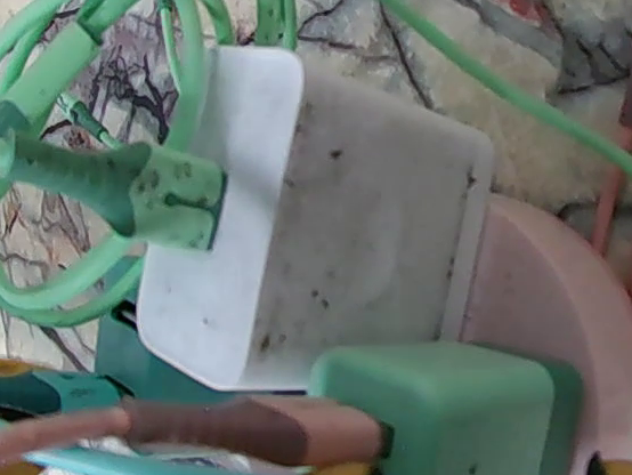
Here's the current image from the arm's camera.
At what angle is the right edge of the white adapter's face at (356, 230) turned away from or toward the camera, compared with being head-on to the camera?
40 deg away

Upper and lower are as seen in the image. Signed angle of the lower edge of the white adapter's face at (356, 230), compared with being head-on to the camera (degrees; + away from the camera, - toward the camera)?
12

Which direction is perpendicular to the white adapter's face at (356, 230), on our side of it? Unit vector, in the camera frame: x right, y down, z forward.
[0.59, 0.17, -0.79]

